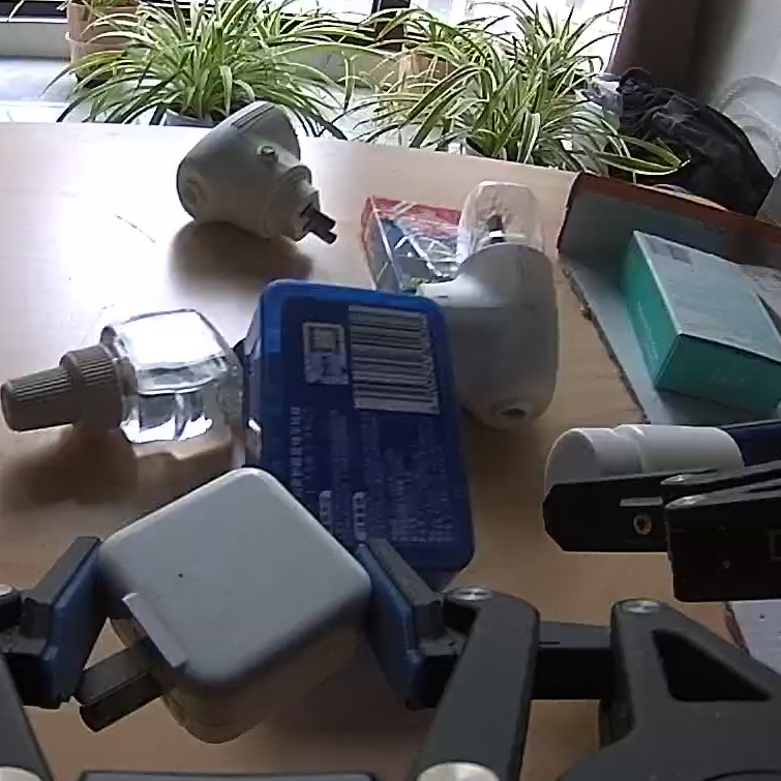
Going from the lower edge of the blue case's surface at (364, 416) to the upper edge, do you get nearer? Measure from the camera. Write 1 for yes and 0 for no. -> 0
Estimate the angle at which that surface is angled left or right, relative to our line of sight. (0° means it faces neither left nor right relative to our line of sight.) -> right by 17 degrees
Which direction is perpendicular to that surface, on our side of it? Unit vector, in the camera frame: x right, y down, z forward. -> x=0.29, y=-0.49, z=-0.82
